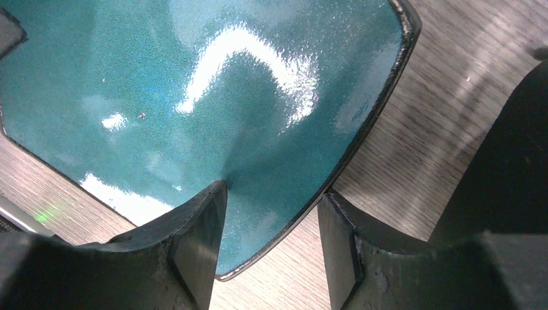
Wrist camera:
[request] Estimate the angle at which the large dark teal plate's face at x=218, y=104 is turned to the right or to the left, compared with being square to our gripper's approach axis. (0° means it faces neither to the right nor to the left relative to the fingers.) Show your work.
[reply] Normal (right, down, forward): [-0.28, 0.37, -0.89]
Fingers: [0.01, -0.77, 0.64]
Result: to the left by 18°
